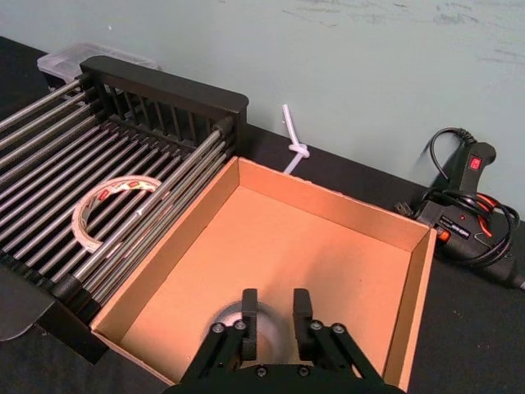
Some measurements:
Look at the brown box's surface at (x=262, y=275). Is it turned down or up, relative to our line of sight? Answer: up
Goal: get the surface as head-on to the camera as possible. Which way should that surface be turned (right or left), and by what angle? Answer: 0°
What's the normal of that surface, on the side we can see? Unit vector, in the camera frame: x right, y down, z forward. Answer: [0.00, -0.67, -0.74]
